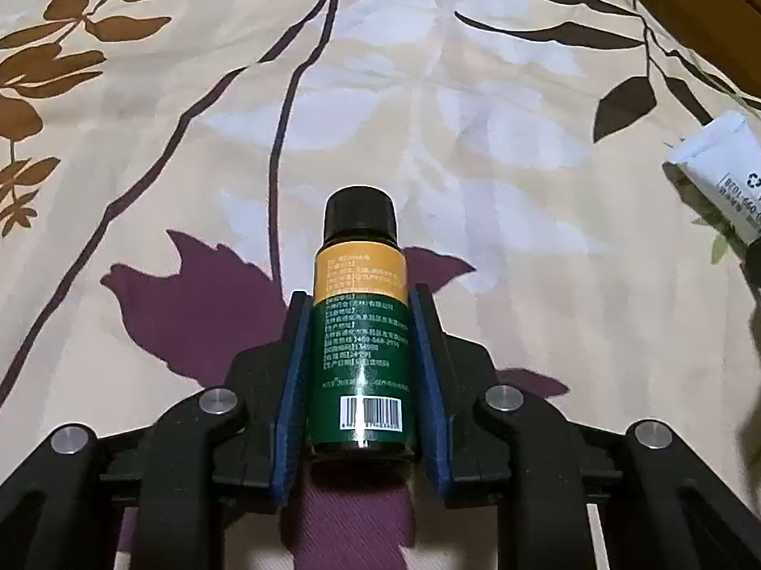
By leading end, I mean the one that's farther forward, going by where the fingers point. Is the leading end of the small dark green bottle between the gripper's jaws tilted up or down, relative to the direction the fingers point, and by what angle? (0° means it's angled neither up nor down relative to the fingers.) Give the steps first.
Ends: upper x=358, y=186; lower x=362, y=460
Axis, lower to upper (right, down, forward): (-0.04, -0.85, 0.52)
Fingers: (-0.05, -0.45, 0.89)
Result: up by 31°
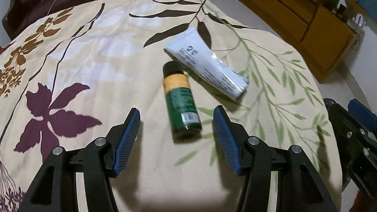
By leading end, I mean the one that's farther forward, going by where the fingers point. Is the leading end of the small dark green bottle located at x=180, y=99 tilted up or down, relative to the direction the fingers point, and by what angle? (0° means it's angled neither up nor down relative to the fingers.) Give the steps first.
Ends: upper x=169, y=61; lower x=190, y=138
Axis, lower to upper (right, down, forward): (-0.26, -0.84, 0.48)
Fingers: (-0.08, -0.46, 0.88)
Result: up by 32°
